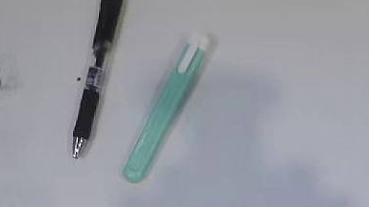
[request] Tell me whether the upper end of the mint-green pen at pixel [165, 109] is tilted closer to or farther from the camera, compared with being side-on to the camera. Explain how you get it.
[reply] Ends: upper [202, 34]; lower [129, 181]
Axis, lower to upper (right, down, forward): (0.45, -0.88, 0.17)
Result: Farther.
